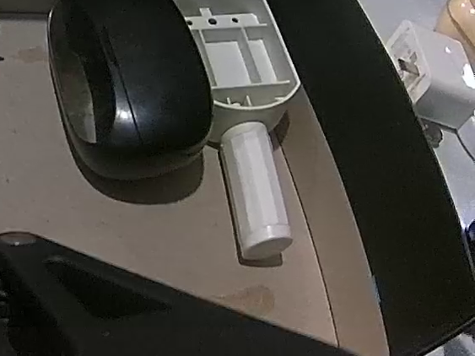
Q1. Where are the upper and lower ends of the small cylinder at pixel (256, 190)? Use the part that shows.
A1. (243, 123) and (265, 258)

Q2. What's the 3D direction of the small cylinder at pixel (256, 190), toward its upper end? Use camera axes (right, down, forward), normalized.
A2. x=-0.20, y=-0.90, z=0.39

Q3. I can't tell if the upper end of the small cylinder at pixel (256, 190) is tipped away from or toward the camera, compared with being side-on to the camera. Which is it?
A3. Away

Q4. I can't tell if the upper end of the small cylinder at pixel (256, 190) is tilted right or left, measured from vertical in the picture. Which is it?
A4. Left

